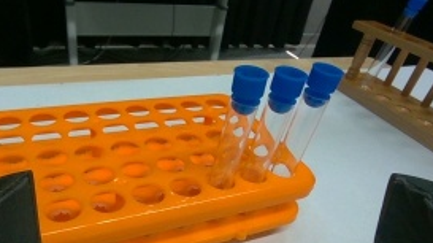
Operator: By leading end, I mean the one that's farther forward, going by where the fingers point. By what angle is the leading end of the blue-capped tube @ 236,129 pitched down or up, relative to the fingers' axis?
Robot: Down by 63°
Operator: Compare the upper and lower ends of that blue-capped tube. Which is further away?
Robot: Lower
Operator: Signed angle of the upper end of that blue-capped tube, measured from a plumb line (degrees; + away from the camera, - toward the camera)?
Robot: -7
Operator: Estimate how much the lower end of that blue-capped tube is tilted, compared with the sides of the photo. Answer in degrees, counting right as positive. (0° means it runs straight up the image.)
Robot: -17
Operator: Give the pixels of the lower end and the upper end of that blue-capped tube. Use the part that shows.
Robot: 218,188 and 255,66
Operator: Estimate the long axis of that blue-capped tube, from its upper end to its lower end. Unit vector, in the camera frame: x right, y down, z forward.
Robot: [-0.19, 0.79, 0.58]
